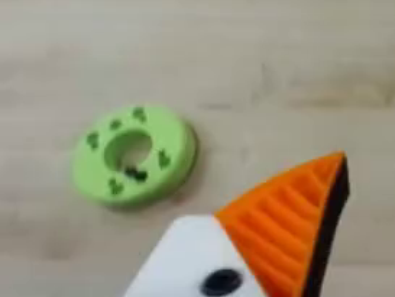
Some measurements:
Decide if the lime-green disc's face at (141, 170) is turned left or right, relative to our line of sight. left
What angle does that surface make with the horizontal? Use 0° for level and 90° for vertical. 0 degrees
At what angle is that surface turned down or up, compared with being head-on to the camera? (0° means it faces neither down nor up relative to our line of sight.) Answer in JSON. {"direction": "up", "degrees": 28}
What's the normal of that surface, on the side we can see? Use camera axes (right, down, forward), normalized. [-0.43, -0.44, -0.79]
